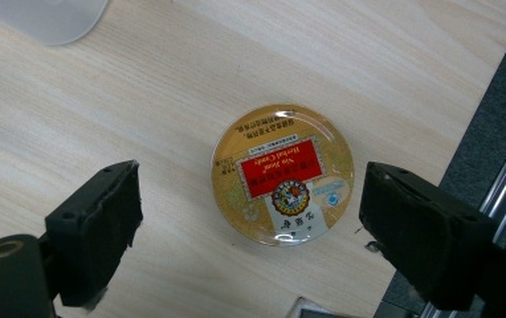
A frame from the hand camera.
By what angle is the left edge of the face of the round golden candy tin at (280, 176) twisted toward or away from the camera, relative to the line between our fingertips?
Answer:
Toward by 1°
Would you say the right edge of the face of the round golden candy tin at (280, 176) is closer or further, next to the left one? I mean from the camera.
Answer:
Further
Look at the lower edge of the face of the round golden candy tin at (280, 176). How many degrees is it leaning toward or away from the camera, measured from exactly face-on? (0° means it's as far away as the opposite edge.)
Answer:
Away by 4°
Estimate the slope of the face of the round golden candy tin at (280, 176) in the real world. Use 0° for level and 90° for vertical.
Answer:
1°
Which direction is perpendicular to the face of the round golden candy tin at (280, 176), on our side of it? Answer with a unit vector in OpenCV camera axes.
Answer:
(0.12, 0.00, -0.99)
